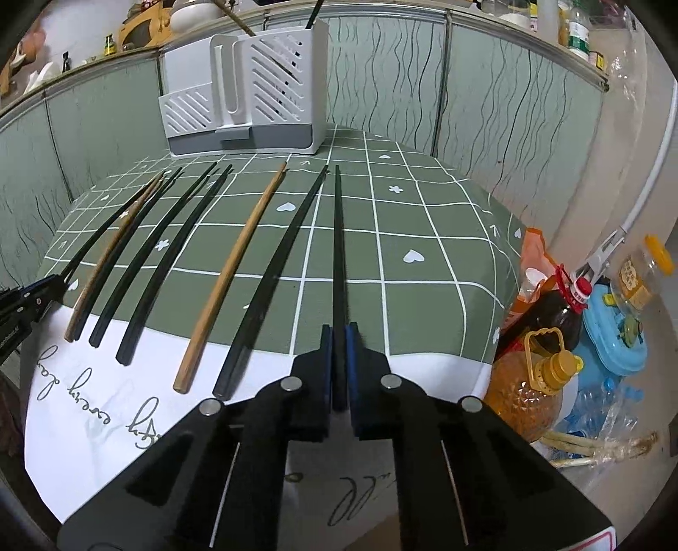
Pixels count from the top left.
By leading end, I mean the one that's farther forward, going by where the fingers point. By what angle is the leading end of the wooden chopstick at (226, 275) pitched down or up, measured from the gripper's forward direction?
33 degrees up
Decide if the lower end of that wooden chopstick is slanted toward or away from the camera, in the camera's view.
toward
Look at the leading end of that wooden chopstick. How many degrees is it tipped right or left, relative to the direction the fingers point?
6 degrees right
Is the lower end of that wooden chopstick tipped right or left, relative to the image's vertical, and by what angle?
25 degrees left
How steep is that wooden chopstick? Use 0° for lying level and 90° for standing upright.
2 degrees
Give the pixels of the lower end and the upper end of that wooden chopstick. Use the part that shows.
(181, 393) and (286, 162)
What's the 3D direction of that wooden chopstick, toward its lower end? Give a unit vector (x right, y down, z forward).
[-0.09, 0.75, -0.66]
